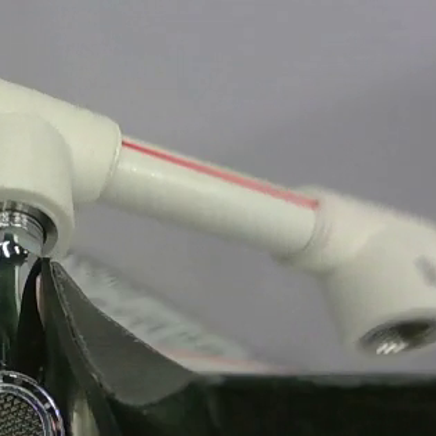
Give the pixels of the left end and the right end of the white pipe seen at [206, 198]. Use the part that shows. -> [110, 169] and [313, 230]
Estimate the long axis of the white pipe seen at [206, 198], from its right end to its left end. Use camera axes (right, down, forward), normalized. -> x=-0.77, y=-0.24, z=-0.59
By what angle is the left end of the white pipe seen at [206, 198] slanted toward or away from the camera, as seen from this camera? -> 36° toward the camera
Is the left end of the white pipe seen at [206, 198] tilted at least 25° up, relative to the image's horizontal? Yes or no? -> No
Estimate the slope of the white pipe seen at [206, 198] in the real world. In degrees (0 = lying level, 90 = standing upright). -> 0°
